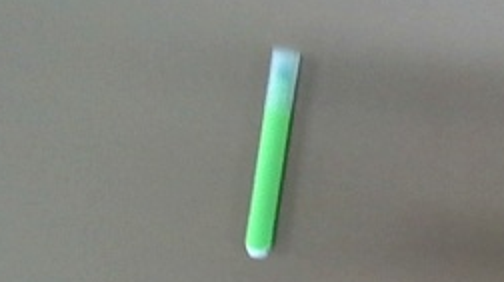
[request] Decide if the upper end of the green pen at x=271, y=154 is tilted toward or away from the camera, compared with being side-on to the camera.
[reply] Toward the camera.
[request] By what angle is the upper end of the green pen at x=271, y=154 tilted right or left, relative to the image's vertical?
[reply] 8° right.
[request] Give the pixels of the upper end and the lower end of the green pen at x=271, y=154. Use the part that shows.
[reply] x=286, y=48 and x=257, y=259
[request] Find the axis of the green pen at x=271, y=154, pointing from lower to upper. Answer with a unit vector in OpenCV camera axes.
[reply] x=0.13, y=-0.95, z=-0.28
